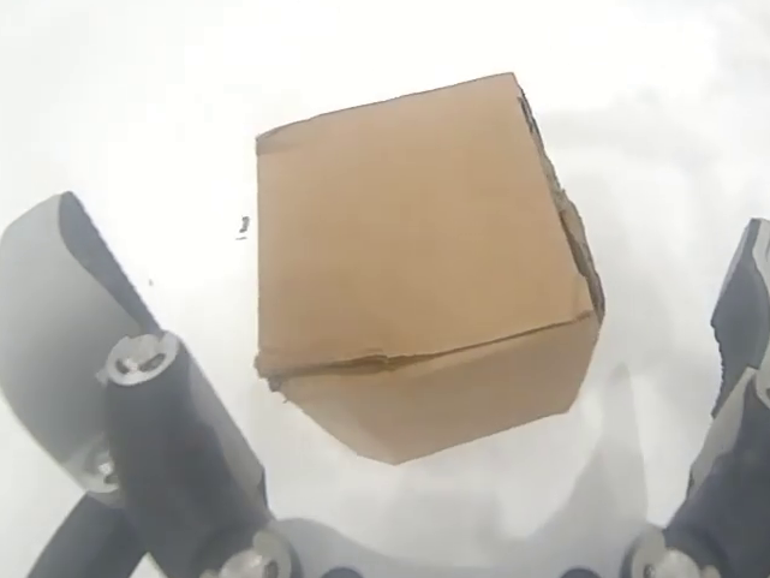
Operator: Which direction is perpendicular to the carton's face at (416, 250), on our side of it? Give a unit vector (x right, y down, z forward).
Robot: [-0.20, -0.42, -0.89]
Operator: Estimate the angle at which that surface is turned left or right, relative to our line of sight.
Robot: 10° left
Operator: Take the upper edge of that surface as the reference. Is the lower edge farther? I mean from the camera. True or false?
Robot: false
